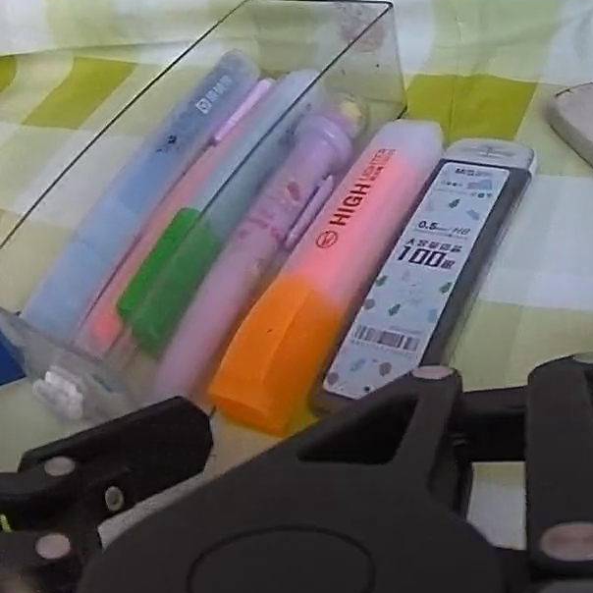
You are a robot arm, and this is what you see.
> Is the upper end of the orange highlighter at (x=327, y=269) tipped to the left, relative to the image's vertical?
no
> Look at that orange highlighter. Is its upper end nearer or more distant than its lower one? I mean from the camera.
more distant
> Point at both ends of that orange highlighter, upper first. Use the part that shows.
(x=430, y=119) and (x=238, y=425)
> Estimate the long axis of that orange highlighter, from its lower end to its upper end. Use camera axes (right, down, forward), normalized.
(0.51, -0.73, 0.46)
